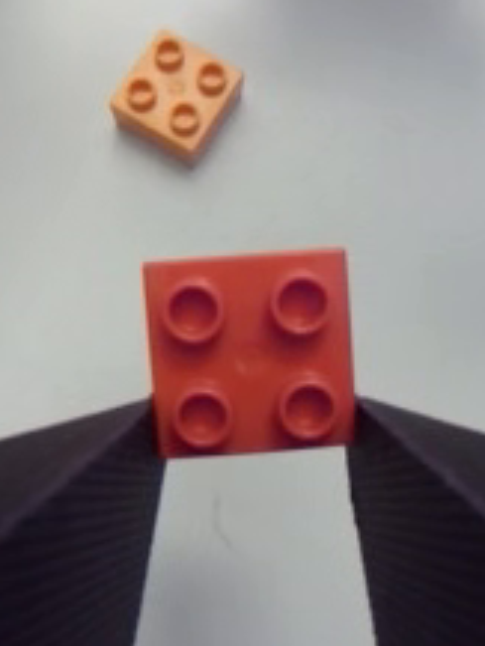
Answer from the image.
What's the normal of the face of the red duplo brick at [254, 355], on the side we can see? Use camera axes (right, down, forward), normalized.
x=0.00, y=0.03, z=-1.00
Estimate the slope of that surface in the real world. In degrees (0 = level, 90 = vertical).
6°.
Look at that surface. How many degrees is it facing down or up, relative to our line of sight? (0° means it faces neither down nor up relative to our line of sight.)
5° down.
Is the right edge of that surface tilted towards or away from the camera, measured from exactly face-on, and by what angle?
1° away.
